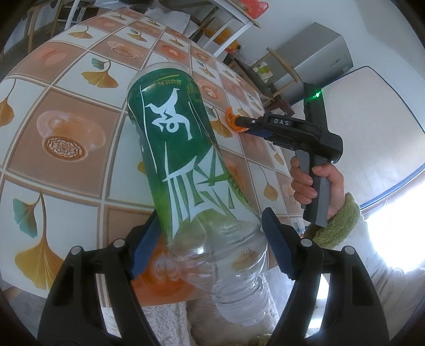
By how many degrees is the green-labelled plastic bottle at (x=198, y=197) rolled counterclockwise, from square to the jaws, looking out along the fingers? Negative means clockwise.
22

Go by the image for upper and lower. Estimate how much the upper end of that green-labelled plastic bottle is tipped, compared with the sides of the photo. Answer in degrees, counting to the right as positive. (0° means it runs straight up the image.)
-21

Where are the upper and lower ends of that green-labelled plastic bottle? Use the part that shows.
(x=155, y=64) and (x=253, y=324)

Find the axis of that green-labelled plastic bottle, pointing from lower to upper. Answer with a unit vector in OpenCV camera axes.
x=-0.35, y=-0.93, z=0.08

